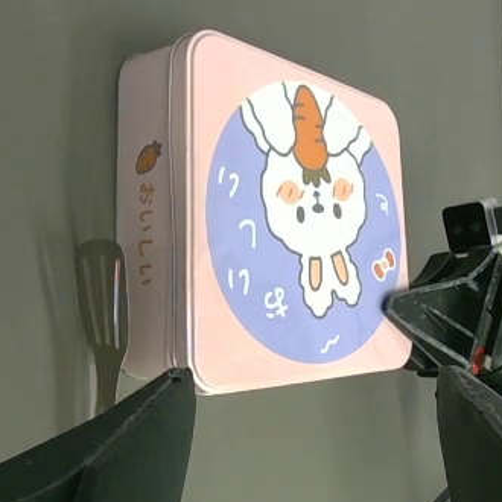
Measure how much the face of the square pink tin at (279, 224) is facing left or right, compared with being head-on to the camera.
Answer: Right by 45°.
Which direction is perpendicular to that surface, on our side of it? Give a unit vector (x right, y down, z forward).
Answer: x=0.67, y=-0.04, z=-0.74
